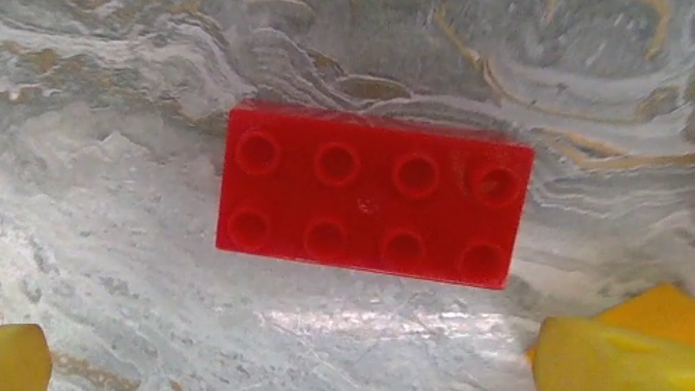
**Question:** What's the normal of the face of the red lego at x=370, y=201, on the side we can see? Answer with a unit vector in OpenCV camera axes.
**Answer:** (0.07, 0.29, -0.96)

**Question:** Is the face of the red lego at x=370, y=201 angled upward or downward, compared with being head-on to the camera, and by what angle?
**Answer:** 17 degrees down

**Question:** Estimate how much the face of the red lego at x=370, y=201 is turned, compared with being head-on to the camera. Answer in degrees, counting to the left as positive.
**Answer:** -6

